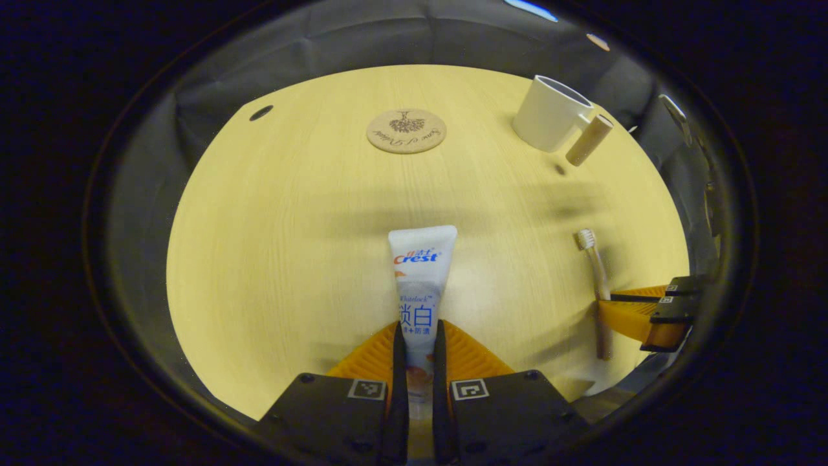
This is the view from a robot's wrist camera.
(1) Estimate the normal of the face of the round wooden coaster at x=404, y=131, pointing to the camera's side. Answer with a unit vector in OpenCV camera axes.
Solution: x=0.01, y=-0.35, z=-0.94
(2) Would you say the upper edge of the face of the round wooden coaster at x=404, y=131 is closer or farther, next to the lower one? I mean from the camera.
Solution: farther
